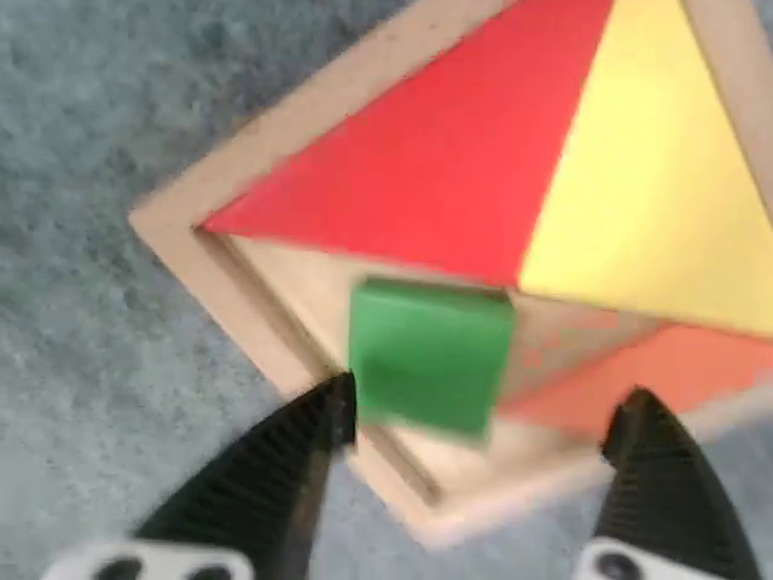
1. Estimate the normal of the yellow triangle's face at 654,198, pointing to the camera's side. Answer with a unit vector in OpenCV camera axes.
[-0.01, 0.46, -0.89]
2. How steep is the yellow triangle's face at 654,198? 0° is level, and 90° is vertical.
2°
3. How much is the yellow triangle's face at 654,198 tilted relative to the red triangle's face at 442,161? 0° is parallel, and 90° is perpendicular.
2°
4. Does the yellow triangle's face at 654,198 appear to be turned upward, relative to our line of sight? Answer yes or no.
No
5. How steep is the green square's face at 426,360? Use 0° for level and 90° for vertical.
6°
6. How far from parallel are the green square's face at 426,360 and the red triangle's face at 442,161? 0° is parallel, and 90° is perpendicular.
5°
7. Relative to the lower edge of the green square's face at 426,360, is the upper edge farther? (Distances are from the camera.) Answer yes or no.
No
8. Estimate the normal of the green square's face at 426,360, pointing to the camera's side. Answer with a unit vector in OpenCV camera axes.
[-0.09, 0.46, -0.88]
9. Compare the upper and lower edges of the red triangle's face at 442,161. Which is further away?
The lower edge
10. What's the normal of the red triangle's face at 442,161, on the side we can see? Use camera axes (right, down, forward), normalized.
[-0.02, 0.42, -0.91]
